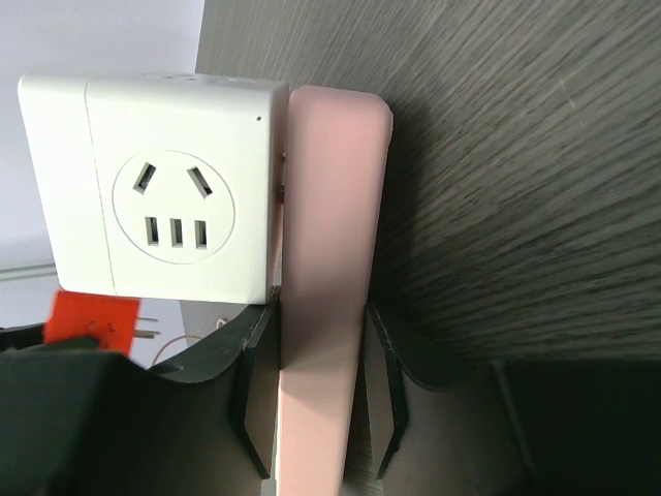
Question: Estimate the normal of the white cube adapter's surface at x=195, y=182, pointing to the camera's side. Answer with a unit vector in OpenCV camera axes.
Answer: x=0.02, y=0.43, z=-0.90

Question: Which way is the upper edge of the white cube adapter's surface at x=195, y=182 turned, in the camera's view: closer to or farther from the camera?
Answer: closer

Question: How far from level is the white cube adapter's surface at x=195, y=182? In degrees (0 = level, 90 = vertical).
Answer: 64°

